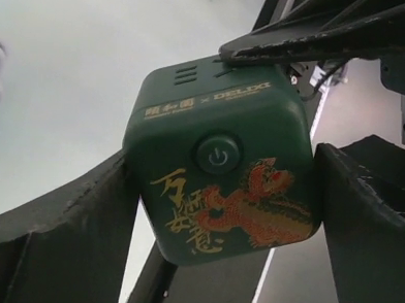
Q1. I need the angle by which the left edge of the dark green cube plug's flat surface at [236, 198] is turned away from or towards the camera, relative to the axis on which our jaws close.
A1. 3° towards the camera

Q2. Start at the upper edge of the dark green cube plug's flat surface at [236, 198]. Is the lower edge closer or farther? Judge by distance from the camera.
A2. farther

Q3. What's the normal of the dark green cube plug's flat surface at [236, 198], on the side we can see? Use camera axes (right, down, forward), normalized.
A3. (-0.02, 0.45, -0.89)

